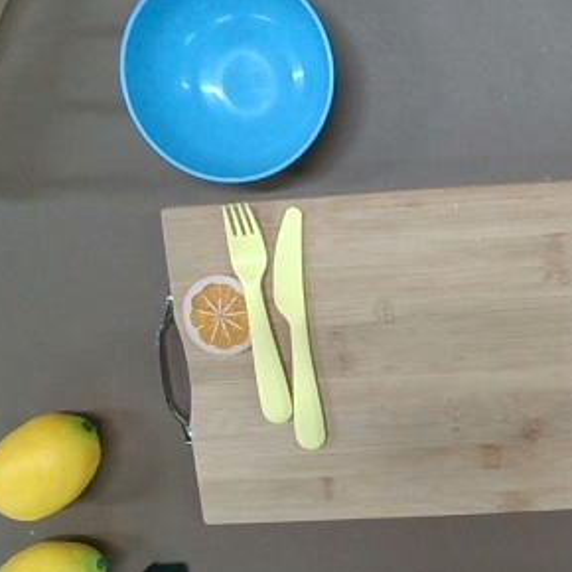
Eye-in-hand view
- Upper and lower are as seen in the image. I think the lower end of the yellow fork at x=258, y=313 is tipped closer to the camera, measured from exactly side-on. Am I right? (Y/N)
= N
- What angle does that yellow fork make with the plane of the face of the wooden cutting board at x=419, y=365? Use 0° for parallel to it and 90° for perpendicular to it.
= 1°
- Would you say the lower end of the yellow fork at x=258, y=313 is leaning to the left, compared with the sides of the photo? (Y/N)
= N
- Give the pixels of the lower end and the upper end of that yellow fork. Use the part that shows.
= x=278, y=423 and x=238, y=203
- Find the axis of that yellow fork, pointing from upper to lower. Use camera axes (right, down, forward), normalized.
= x=0.17, y=0.98, z=0.12
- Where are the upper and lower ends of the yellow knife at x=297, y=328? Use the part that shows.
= x=283, y=208 and x=313, y=449
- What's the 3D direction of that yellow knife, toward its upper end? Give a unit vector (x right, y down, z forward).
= x=-0.12, y=-0.98, z=-0.13
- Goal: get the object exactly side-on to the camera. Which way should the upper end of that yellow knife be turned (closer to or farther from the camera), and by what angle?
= turn it 11° farther from the camera
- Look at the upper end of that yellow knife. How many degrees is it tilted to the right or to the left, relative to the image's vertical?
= 7° to the left
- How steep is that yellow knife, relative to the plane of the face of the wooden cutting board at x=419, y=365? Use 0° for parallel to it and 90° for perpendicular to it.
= 1°
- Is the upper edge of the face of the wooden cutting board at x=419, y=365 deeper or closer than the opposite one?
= closer
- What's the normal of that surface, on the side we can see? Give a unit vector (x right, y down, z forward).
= x=-0.25, y=0.18, z=-0.95
